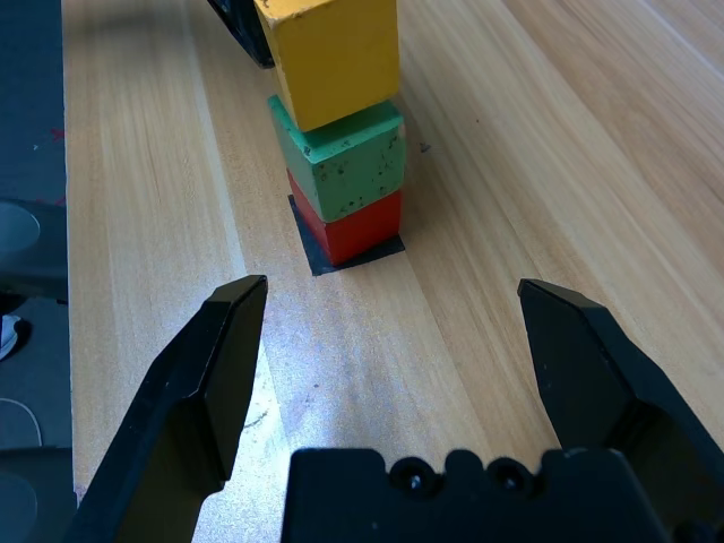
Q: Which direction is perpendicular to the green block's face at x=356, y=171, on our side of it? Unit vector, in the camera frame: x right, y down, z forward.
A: (0.48, 0.74, -0.47)
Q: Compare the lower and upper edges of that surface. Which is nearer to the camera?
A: upper
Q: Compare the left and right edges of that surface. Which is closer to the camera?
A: left
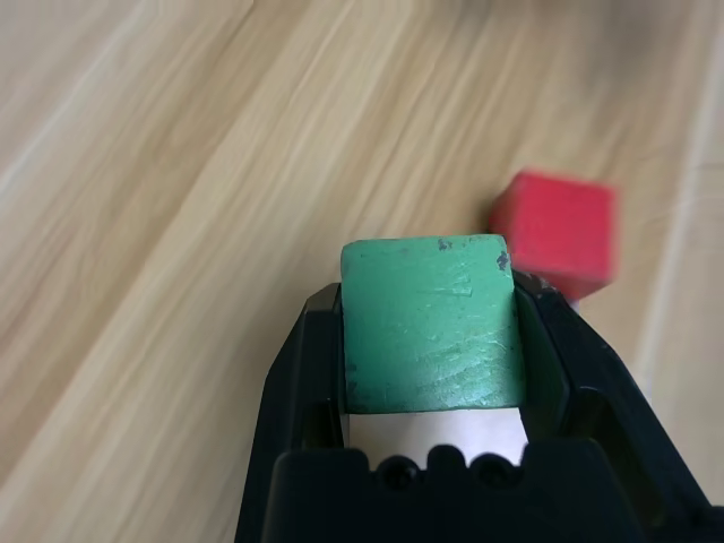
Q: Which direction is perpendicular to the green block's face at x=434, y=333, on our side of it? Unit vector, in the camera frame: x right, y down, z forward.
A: (-0.07, -0.29, -0.95)
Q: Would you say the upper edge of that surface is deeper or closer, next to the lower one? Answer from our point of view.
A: deeper
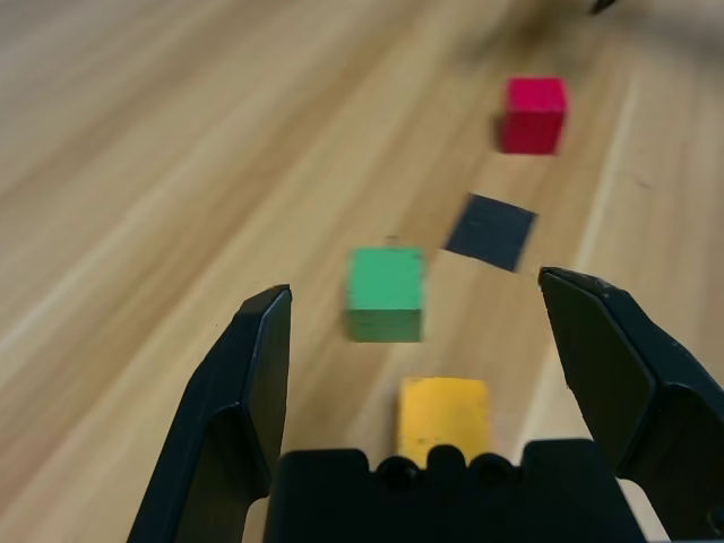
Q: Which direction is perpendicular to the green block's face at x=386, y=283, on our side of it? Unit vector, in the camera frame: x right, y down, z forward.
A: (-0.07, -0.59, -0.81)
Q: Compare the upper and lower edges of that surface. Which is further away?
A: upper
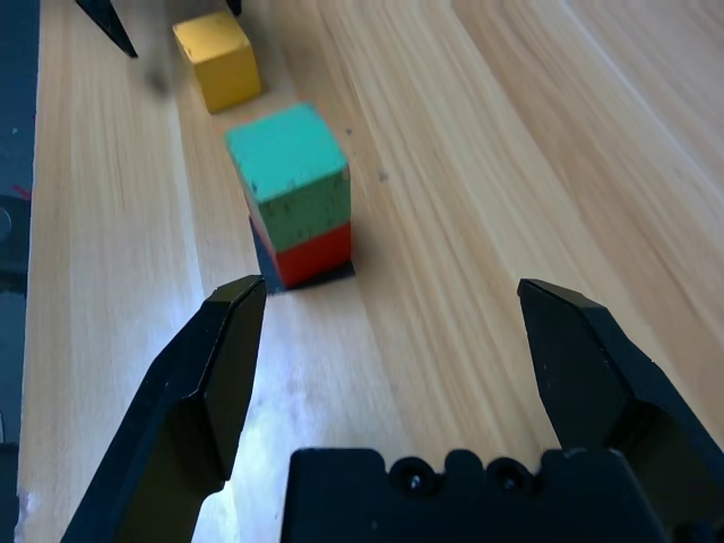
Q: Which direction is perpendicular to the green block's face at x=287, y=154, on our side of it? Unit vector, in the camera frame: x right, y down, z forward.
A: (0.00, -0.48, -0.88)
